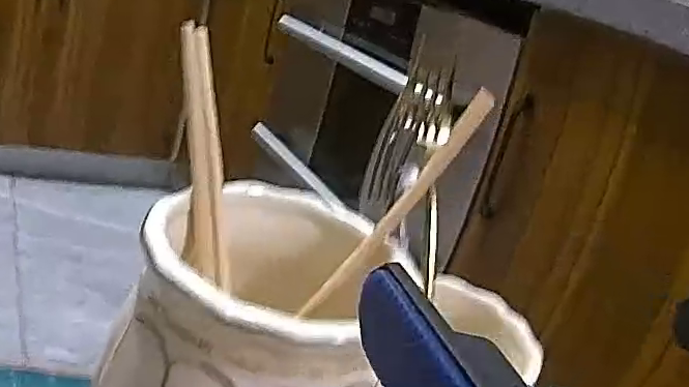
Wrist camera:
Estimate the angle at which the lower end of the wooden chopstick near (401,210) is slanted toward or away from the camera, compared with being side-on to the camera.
away by 6°

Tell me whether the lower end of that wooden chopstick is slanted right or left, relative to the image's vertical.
left

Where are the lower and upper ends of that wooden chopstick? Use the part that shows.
(301,320) and (491,93)

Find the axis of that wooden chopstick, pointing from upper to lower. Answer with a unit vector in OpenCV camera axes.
x=-0.64, y=0.76, z=0.13

